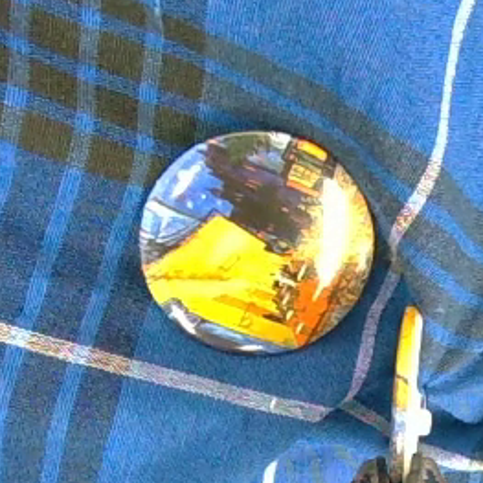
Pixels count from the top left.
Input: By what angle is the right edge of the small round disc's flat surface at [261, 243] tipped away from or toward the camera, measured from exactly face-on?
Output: 7 deg away from the camera
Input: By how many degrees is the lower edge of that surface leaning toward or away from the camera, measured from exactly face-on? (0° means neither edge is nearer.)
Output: 9 deg away from the camera
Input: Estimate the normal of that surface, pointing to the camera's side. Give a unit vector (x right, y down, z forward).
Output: (0.09, 0.16, -0.98)
